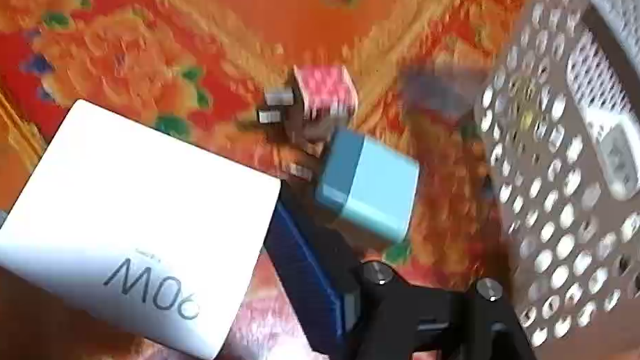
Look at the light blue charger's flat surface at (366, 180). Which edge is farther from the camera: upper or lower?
The upper edge

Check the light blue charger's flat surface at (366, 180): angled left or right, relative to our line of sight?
Right

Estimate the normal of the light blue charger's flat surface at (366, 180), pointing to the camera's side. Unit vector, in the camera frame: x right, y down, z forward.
x=0.36, y=-0.41, z=-0.84

